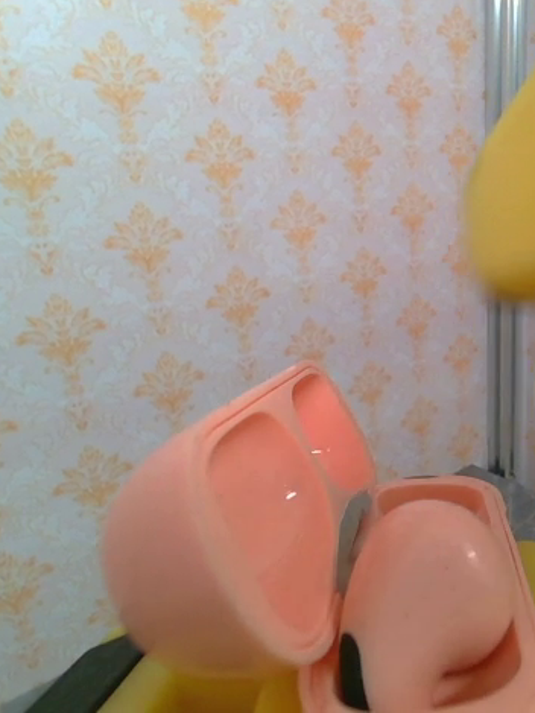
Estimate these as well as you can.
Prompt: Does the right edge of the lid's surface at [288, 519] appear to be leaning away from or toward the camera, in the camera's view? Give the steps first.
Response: Normal (right, down, forward): [0.80, -0.43, -0.42]
Result: Away from the camera

